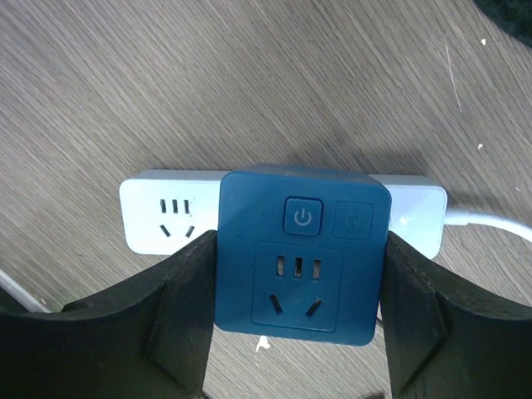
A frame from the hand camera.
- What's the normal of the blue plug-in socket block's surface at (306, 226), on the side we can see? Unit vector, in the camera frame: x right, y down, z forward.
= [-0.14, 0.21, -0.97]
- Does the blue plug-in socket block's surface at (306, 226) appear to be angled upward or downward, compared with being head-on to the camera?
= Downward.
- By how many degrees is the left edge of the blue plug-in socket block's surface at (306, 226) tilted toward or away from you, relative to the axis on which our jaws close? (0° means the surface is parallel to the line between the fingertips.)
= Away from me by 3°.
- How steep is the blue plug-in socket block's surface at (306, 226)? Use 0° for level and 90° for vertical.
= 7°.
